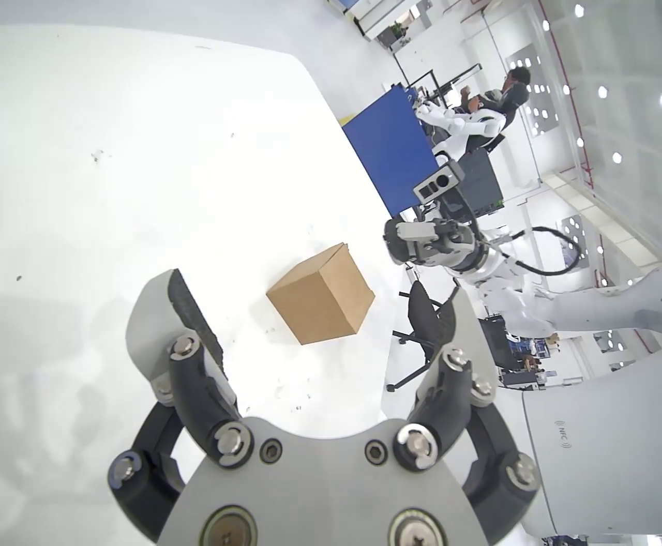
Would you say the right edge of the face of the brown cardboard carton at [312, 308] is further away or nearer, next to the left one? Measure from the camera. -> Nearer
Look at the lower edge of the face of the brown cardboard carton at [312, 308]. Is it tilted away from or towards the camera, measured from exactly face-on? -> Away
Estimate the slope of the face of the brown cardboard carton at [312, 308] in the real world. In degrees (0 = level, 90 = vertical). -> 88°
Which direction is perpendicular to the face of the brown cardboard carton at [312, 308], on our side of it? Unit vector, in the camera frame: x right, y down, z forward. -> x=-0.33, y=0.44, z=-0.83
